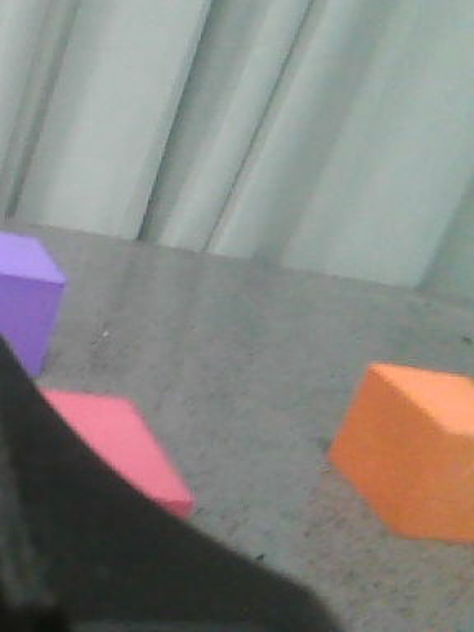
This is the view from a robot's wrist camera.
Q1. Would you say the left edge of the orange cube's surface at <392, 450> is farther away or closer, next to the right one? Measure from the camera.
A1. farther away

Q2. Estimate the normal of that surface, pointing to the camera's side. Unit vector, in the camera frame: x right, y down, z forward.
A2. (-0.84, -0.11, -0.54)

